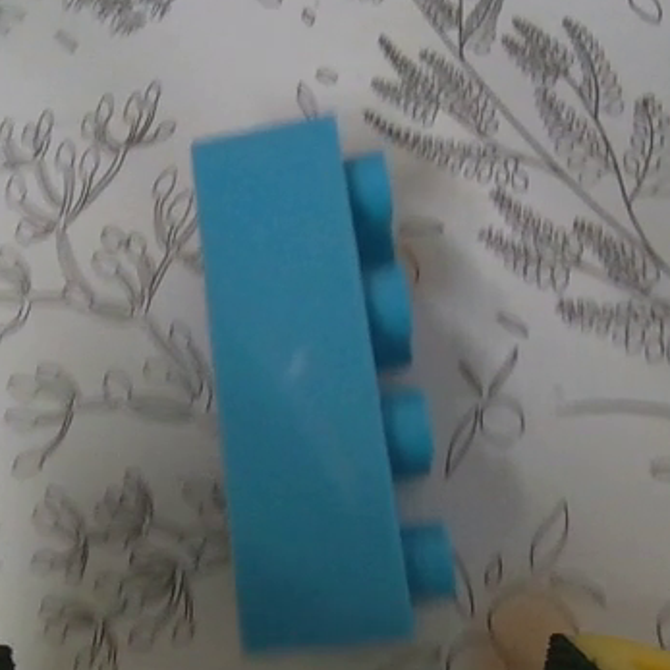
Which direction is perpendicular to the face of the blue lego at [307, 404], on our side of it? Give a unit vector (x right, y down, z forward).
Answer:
x=-0.15, y=-0.26, z=-0.95
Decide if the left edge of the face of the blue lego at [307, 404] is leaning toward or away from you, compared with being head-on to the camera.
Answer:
away
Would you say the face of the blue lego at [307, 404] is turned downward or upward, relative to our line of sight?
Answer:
up
